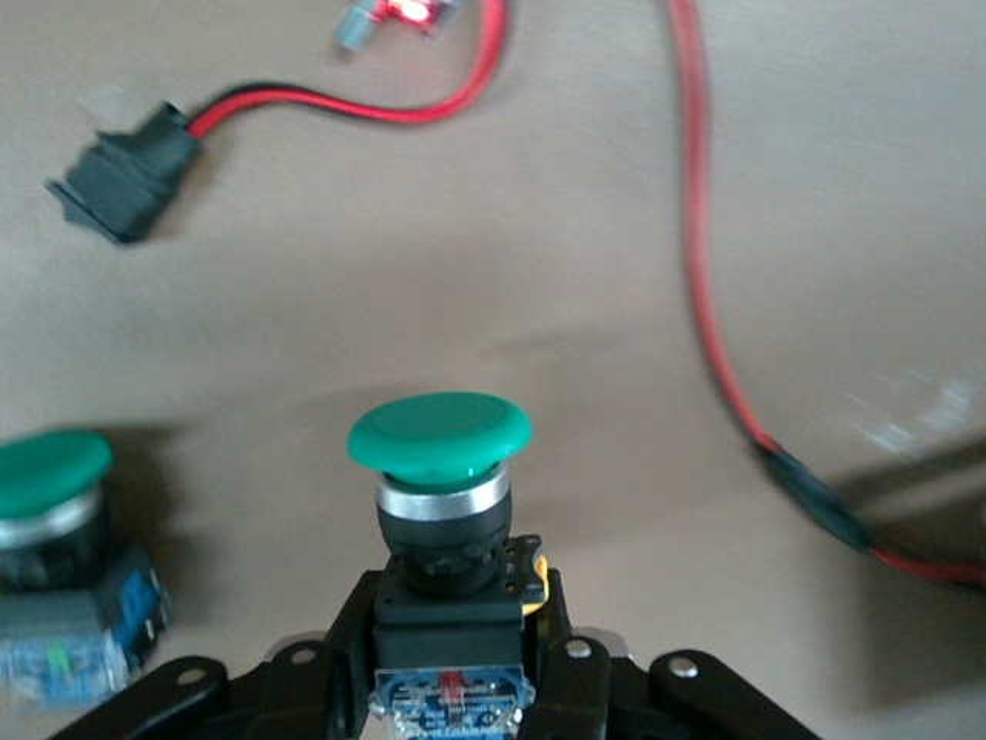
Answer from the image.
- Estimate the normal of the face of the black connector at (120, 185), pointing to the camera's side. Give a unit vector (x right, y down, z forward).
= [0.09, 0.30, -0.95]
